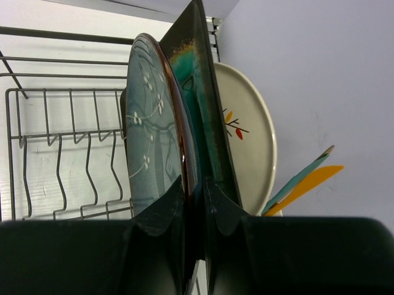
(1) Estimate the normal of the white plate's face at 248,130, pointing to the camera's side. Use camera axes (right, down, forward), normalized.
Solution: (-0.72, 0.04, -0.70)
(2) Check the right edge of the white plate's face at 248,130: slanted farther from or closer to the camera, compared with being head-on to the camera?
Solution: closer
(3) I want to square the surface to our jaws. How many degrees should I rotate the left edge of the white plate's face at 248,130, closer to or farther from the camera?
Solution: turn it closer to the camera by 45°
